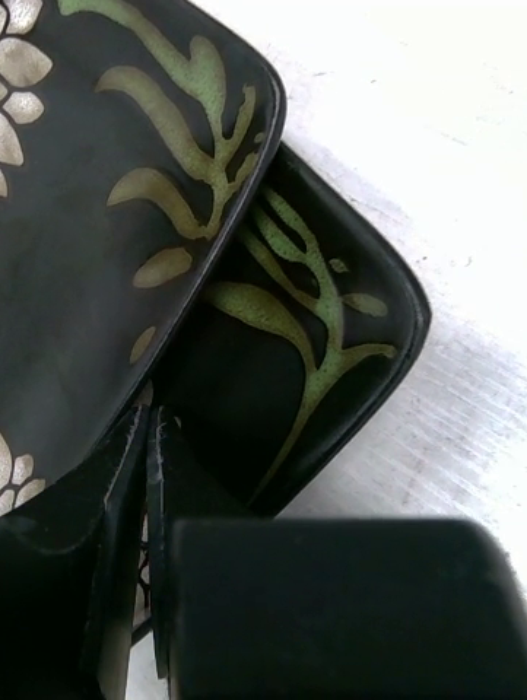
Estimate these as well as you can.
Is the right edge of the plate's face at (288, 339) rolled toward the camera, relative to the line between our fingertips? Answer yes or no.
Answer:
yes
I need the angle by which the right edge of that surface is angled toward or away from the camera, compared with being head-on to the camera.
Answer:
16 deg toward the camera
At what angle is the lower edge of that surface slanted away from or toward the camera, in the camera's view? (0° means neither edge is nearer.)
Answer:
2 deg away from the camera
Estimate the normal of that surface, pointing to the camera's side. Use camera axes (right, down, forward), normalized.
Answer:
x=-0.32, y=0.06, z=-0.95
